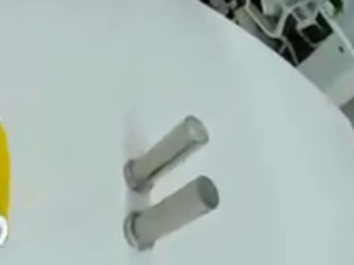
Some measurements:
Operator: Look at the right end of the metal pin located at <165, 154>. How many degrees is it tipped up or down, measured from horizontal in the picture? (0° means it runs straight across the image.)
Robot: 38 degrees up
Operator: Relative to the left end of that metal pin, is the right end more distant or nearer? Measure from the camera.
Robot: nearer
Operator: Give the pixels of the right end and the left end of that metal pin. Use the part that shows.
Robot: <202, 125> and <127, 183>
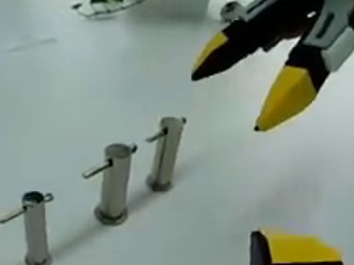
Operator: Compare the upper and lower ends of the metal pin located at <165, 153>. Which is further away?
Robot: lower
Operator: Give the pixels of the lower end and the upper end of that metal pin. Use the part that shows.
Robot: <157, 191> and <173, 116>
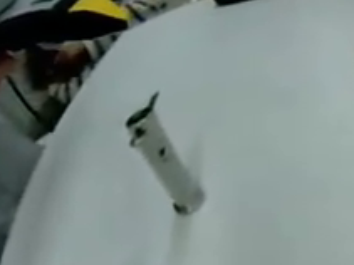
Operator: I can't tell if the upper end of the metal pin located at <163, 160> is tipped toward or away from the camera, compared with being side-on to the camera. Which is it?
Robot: toward
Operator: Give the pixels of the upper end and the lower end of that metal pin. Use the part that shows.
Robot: <133, 110> and <197, 208>
